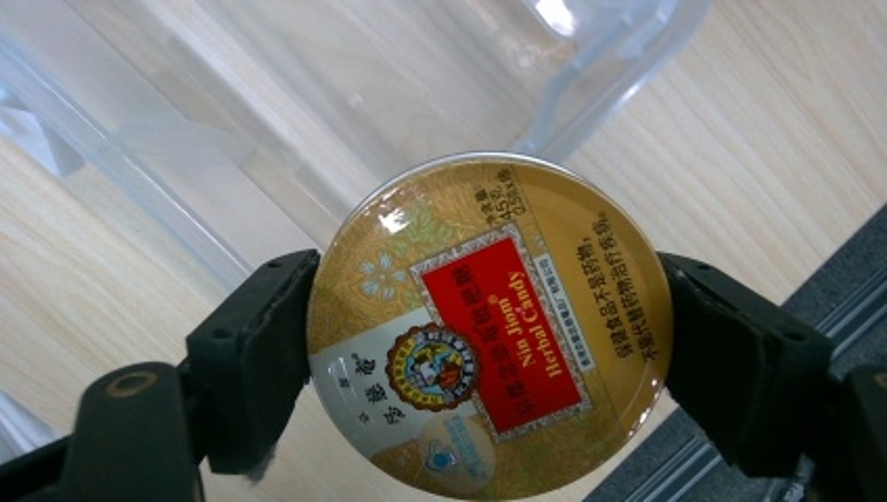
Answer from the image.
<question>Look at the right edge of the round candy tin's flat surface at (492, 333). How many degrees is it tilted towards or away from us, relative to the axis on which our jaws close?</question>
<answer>1° towards.</answer>
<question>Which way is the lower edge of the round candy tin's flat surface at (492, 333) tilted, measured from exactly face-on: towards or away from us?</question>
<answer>Away.</answer>
